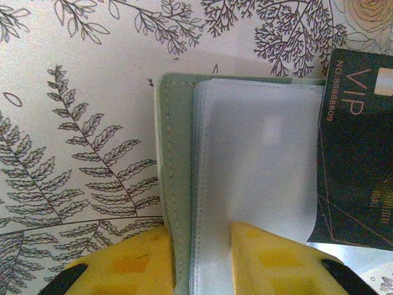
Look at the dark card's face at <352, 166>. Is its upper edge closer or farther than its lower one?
closer

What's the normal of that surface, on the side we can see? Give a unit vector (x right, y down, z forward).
x=0.04, y=0.13, z=-0.99

